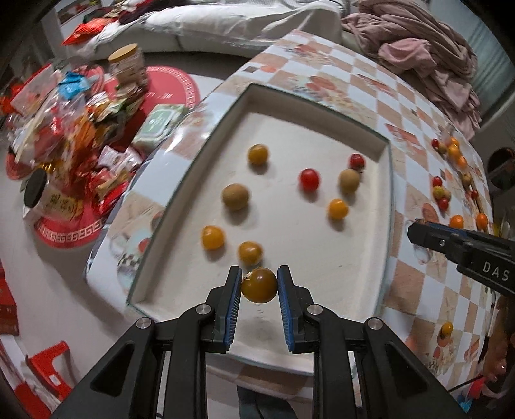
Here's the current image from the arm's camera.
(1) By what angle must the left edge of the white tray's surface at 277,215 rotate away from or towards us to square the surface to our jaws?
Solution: turn it 5° away from us
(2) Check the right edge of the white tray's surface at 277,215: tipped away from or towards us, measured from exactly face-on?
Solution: away
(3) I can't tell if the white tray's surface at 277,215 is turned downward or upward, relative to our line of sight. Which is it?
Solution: up
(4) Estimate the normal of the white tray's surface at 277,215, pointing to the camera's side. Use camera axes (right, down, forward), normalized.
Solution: [0.10, -0.37, -0.93]
